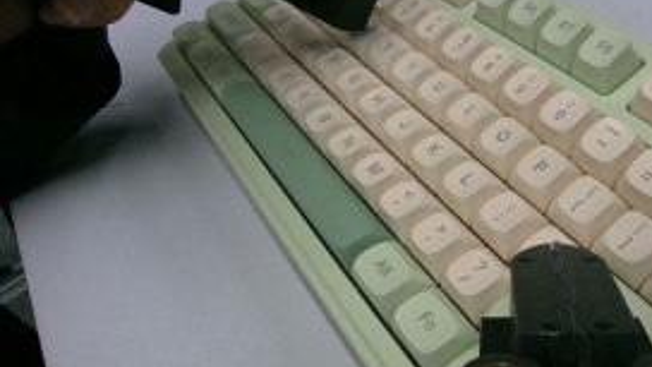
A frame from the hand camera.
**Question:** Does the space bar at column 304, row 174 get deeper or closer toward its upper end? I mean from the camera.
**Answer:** deeper

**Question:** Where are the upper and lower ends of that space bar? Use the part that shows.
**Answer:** column 230, row 85 and column 370, row 253

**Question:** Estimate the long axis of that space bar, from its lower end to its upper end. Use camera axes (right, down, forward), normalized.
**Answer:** [-0.41, -0.50, 0.76]

